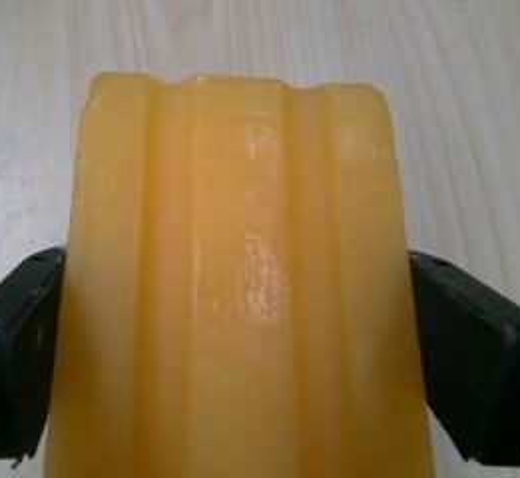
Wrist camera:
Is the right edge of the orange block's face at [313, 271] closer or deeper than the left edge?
deeper
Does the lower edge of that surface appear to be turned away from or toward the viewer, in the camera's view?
toward the viewer
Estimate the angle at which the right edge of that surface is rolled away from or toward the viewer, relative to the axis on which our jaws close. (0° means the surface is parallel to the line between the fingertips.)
0°
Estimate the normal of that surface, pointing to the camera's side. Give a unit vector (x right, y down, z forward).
x=0.16, y=-0.24, z=-0.96
